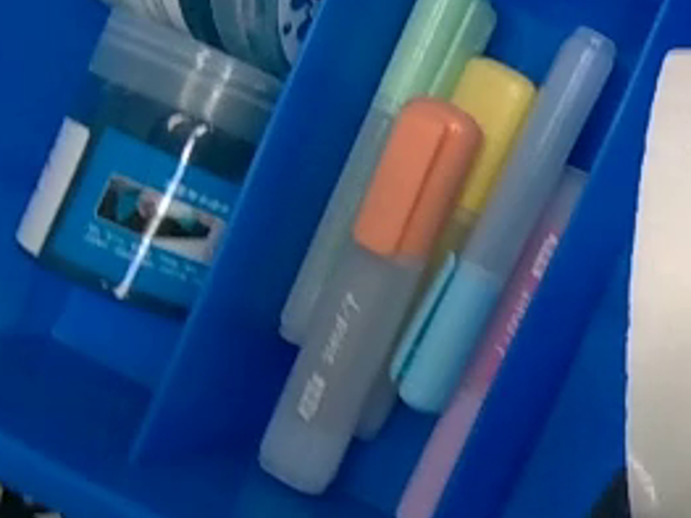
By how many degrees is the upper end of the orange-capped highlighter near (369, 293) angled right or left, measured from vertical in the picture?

right by 24 degrees

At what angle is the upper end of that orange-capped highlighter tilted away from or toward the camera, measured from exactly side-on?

toward the camera by 13 degrees

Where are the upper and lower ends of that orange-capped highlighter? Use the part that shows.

(451, 105) and (285, 485)

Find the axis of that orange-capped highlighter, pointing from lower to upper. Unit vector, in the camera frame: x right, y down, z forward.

x=0.38, y=-0.90, z=-0.20

